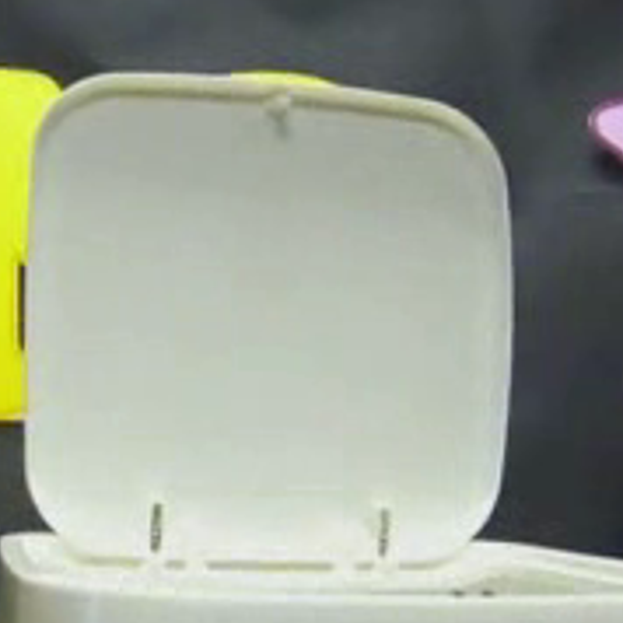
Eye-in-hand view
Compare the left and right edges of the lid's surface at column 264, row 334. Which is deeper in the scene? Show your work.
Normal (right, down, forward): [0.29, -0.07, -0.95]
Result: right
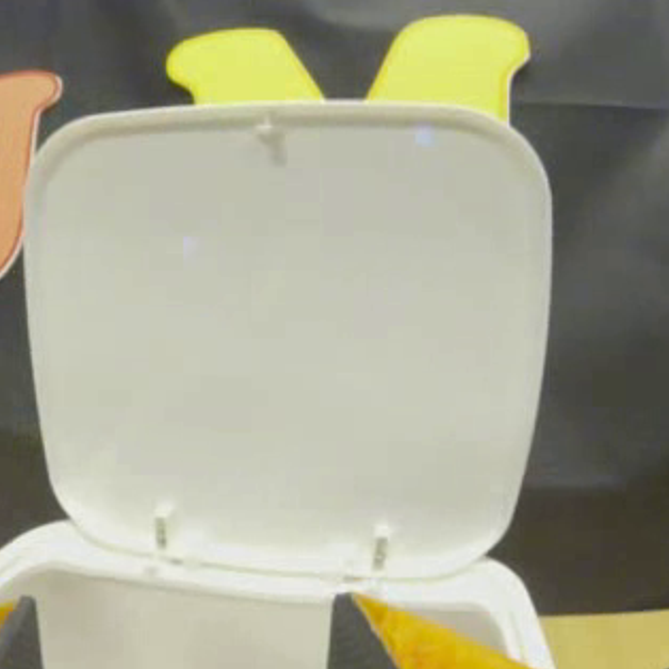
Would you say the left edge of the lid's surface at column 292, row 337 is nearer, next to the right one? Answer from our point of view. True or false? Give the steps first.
Normal (right, down, forward): [-0.10, 0.25, -0.96]
Result: false
